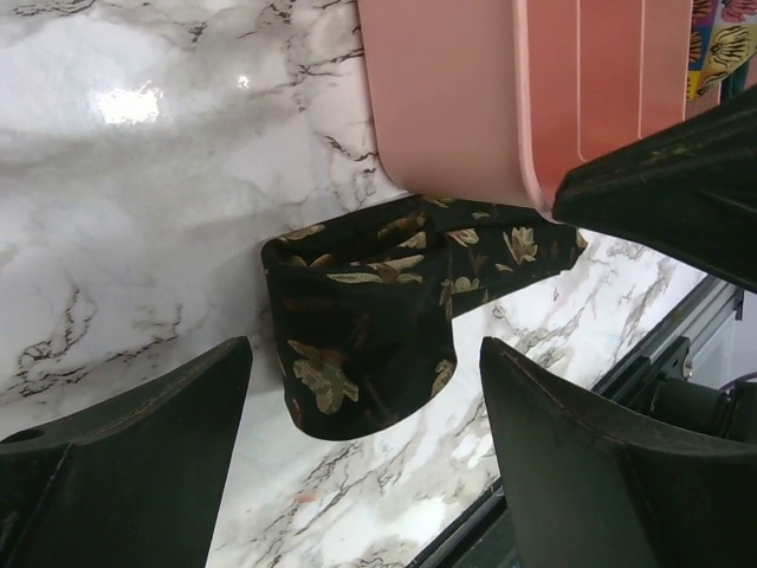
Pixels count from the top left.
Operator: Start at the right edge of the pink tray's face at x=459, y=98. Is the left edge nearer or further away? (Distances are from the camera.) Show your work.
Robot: Normal (right, down, forward): x=-0.81, y=0.31, z=-0.49
Result: Further away
